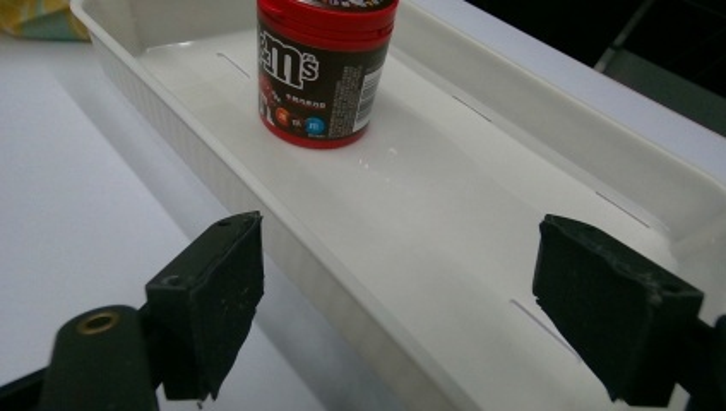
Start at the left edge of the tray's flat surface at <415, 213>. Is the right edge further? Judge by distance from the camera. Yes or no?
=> yes
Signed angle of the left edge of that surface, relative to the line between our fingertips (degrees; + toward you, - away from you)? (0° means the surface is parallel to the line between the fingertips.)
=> 11
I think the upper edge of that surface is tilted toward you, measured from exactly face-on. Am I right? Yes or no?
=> no
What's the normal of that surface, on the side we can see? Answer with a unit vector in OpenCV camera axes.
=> x=0.20, y=-0.64, z=-0.75
